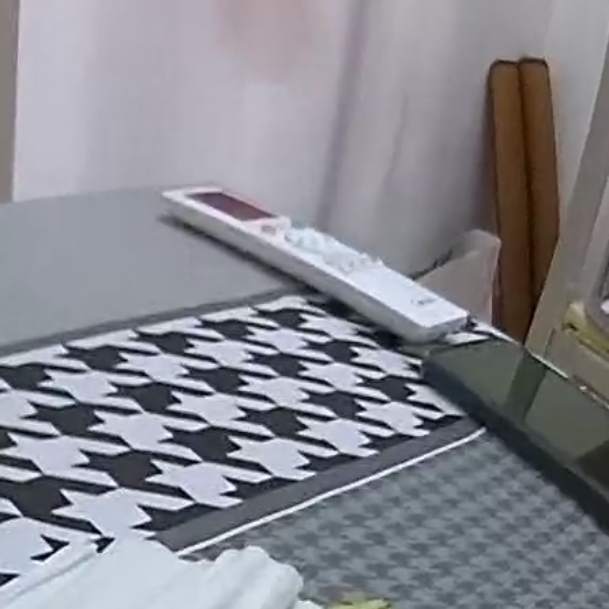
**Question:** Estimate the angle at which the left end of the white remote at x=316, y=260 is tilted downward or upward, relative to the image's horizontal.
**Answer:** 27 degrees up

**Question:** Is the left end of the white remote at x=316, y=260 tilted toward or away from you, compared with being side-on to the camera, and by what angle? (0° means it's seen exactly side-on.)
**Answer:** 33 degrees away

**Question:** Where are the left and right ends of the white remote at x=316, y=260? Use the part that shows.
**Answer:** x=166, y=191 and x=460, y=339

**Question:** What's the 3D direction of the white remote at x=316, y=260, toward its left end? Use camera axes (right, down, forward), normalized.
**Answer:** x=-0.76, y=-0.40, z=0.52

